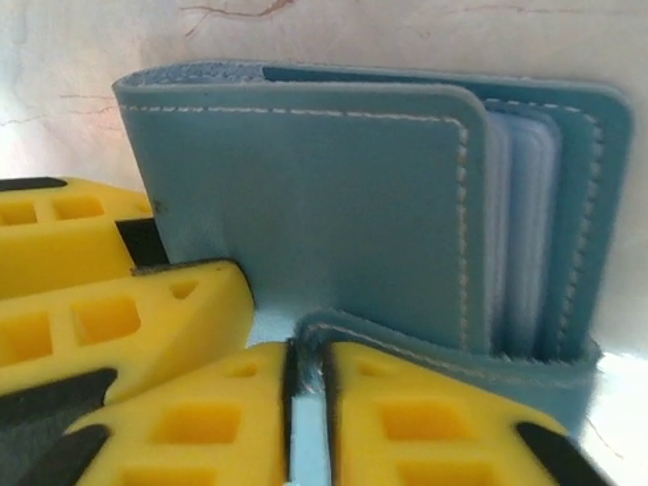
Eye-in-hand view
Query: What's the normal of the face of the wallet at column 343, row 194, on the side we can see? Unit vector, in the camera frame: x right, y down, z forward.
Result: (-0.46, 0.55, -0.70)
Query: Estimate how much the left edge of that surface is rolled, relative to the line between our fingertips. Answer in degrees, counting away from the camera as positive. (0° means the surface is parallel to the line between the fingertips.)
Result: 29
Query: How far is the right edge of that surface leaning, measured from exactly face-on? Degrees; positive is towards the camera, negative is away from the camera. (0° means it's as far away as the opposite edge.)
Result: 29
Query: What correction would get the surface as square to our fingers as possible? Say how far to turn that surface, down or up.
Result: Turn it 5° up
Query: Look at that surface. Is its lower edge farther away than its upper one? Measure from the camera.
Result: Yes
